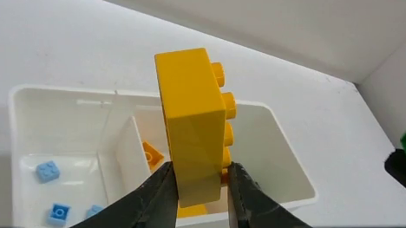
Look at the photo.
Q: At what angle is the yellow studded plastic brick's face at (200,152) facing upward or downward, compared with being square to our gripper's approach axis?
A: Downward by 4 degrees.
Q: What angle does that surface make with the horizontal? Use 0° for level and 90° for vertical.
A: 87 degrees.
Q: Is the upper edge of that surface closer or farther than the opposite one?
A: Closer.
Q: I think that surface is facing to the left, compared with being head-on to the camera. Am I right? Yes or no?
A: No.
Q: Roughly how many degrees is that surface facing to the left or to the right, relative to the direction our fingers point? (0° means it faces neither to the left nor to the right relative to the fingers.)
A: To the right by 9 degrees.
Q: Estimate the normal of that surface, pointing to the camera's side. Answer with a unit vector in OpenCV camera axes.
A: [0.12, 0.77, -0.62]
